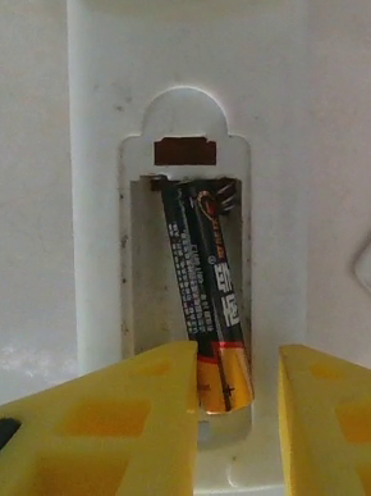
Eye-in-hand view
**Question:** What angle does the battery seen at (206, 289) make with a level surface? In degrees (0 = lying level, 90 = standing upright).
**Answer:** 5 degrees

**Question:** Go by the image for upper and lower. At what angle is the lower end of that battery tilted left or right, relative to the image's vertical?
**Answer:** 11 degrees right

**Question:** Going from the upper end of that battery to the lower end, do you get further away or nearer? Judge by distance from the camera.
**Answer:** Further away

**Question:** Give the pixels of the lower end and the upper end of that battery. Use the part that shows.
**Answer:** (230, 411) and (184, 177)

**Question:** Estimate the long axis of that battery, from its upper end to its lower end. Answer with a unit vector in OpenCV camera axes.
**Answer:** x=0.19, y=0.98, z=0.09

